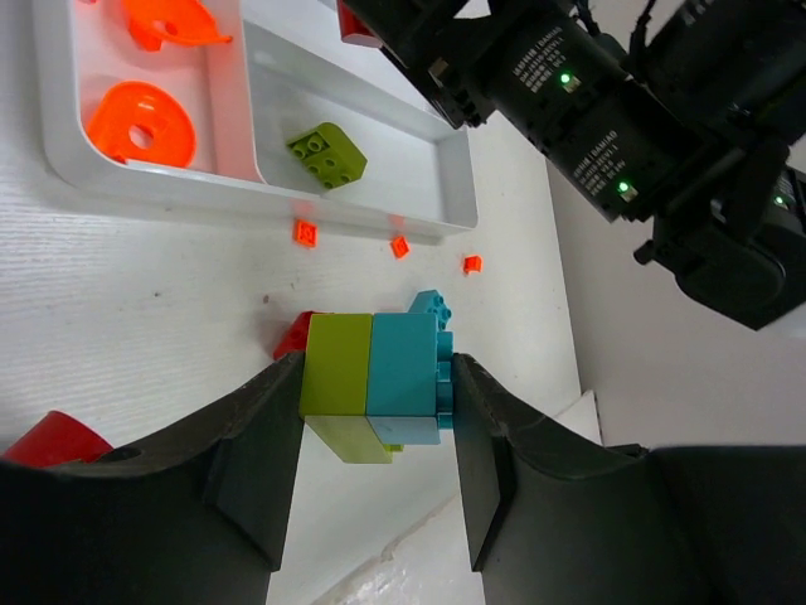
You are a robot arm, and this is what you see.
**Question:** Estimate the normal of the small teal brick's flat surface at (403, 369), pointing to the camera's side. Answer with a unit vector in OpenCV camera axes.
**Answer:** [-0.09, -0.52, -0.85]

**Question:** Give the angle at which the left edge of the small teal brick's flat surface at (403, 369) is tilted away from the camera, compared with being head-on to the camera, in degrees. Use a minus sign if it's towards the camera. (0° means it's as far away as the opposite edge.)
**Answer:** 6

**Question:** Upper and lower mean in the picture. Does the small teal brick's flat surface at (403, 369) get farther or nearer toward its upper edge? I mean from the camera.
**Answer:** farther

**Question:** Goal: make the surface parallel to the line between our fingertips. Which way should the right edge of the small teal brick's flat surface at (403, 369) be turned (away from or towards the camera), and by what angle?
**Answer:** turn it 4 degrees away from the camera

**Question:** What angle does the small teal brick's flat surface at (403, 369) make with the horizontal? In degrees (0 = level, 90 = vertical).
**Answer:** 60 degrees

